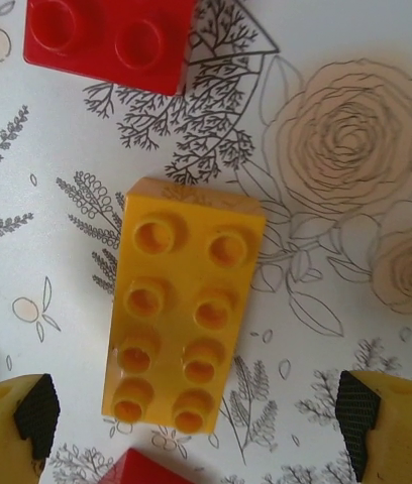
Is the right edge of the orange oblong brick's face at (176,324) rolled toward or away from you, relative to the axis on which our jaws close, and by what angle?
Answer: 2 deg toward.
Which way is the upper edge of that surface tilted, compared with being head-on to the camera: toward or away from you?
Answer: Toward.
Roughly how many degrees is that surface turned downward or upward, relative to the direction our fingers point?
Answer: 6 deg up.
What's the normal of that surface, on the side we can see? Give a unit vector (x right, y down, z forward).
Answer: (0.00, 0.33, -0.94)
